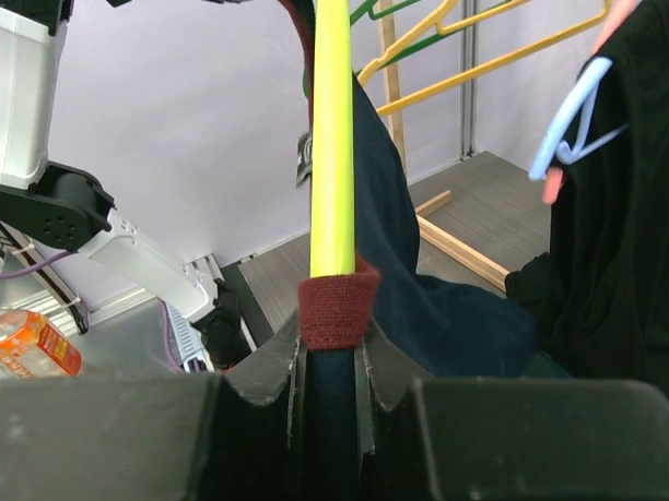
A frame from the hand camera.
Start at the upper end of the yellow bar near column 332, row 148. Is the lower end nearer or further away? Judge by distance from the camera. Nearer.
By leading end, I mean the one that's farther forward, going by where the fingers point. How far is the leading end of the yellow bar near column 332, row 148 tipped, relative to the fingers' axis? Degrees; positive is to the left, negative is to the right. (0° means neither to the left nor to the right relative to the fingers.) 1
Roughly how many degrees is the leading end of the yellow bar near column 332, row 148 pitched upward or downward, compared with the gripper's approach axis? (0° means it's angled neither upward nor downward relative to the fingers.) Up by 20 deg.
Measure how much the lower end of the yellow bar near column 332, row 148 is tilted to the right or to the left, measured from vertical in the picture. 0 deg.
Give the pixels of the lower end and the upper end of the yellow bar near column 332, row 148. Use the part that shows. column 333, row 276 and column 332, row 0
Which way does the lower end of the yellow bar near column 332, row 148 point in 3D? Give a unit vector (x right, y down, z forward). x=0.00, y=0.93, z=-0.37
